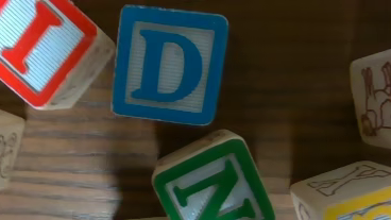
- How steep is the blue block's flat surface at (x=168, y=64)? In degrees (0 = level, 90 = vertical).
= 0 degrees
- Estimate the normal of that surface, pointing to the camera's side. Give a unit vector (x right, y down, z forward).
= x=0.06, y=0.01, z=-1.00
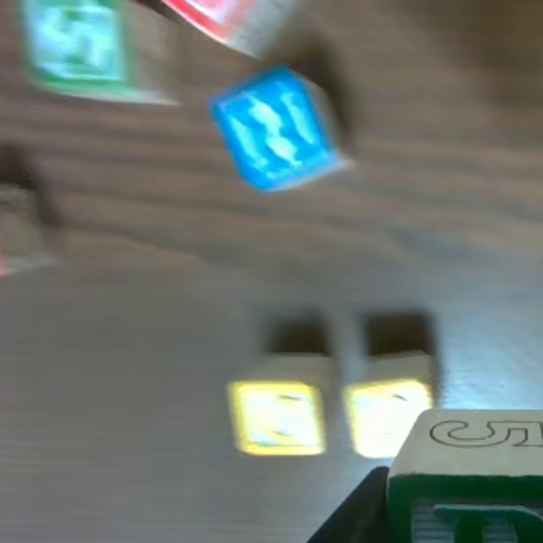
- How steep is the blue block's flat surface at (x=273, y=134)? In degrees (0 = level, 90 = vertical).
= 1 degree
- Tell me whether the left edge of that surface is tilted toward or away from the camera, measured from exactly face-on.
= away from the camera
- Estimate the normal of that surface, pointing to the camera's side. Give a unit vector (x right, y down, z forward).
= x=-0.34, y=0.20, z=-0.92
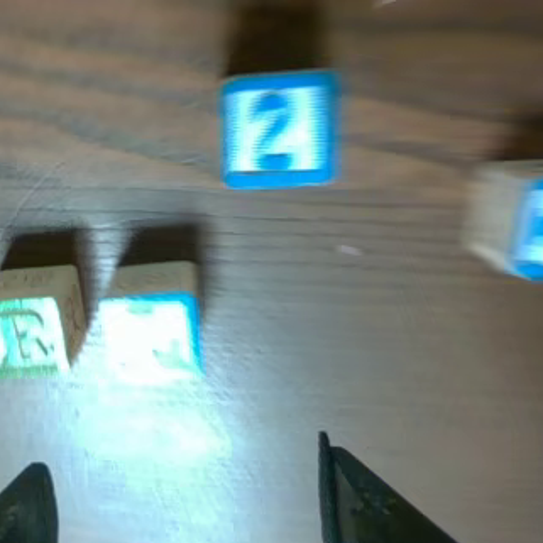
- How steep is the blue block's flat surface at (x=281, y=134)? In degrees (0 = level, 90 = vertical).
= 0 degrees
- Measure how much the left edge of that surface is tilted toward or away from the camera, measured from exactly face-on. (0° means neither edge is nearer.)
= 7 degrees toward the camera
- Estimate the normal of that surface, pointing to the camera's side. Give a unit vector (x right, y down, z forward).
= x=0.11, y=0.34, z=-0.94
